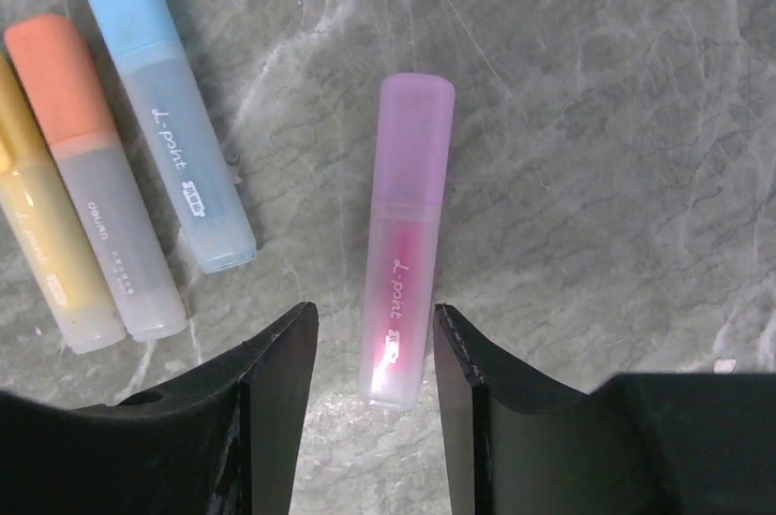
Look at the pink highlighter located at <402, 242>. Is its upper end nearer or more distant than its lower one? nearer
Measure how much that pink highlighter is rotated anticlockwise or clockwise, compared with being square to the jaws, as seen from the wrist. 5 degrees clockwise
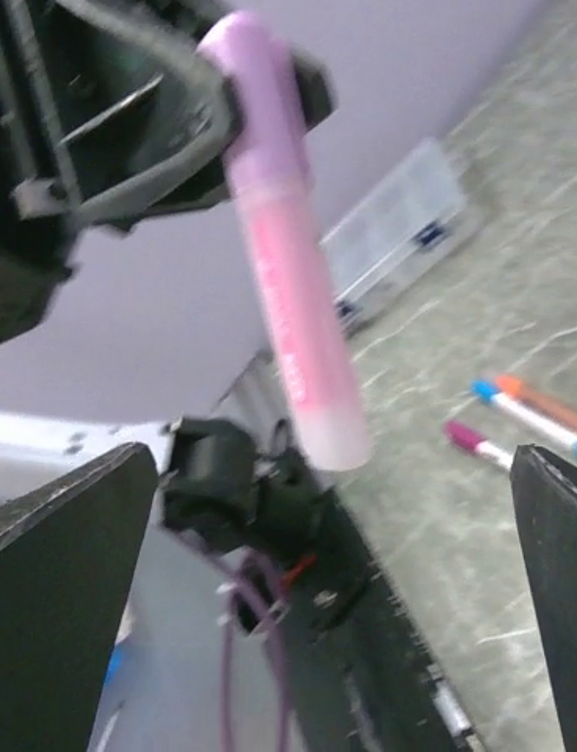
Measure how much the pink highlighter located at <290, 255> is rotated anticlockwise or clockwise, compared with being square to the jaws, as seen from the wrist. 13 degrees anticlockwise
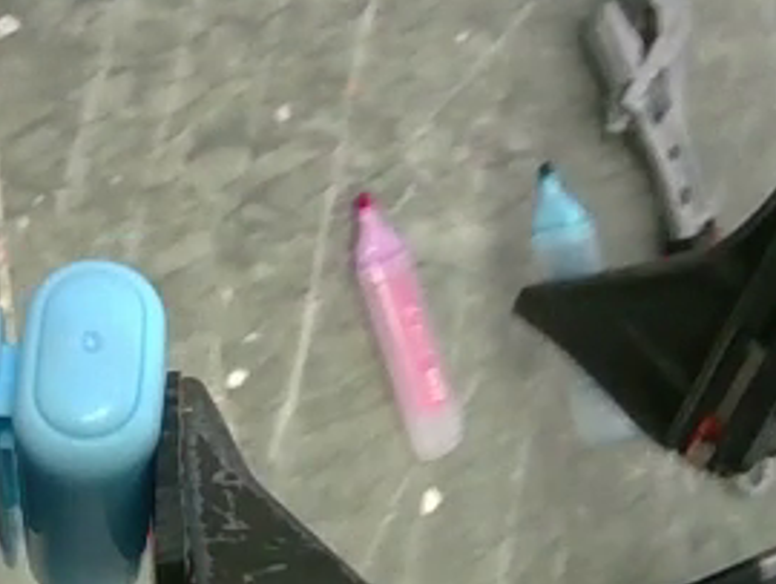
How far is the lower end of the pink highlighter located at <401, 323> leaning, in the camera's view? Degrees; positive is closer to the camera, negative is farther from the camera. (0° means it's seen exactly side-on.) -16
